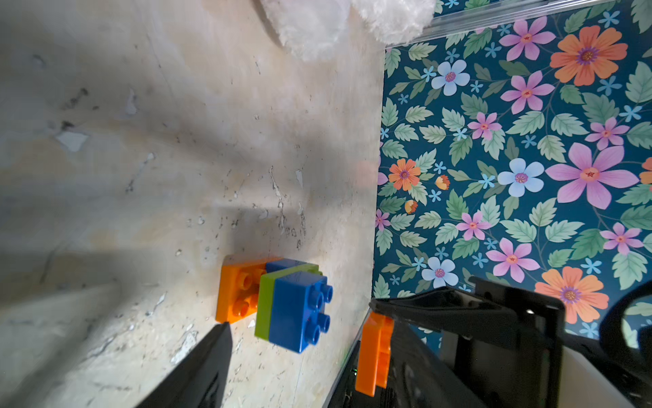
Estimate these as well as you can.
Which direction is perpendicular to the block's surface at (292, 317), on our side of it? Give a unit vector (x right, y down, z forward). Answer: [-0.37, -0.13, -0.92]
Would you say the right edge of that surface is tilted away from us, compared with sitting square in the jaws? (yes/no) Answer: no
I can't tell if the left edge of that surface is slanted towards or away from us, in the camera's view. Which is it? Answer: away from us
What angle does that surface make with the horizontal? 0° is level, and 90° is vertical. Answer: 90 deg
